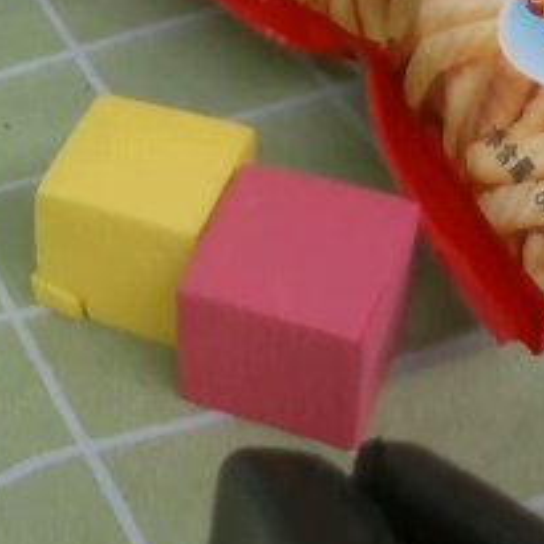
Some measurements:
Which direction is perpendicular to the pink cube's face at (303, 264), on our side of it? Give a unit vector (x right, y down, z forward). [0.02, -0.66, -0.75]
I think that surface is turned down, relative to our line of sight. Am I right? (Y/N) N
